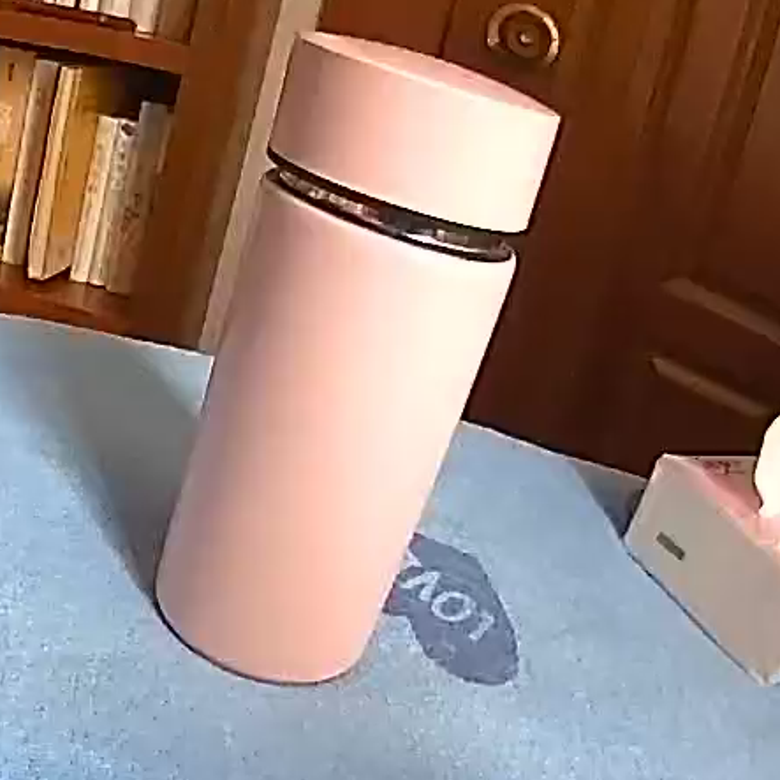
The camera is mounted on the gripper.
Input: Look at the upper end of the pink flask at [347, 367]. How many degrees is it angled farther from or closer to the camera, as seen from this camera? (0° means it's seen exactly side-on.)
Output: Closer to the camera by 23 degrees.
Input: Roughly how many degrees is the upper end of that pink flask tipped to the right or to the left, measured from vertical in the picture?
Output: To the right by 17 degrees.
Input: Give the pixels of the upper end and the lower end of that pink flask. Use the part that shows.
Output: [436, 59] and [244, 674]
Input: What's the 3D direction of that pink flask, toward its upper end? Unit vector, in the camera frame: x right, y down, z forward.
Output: (0.31, -0.88, -0.36)
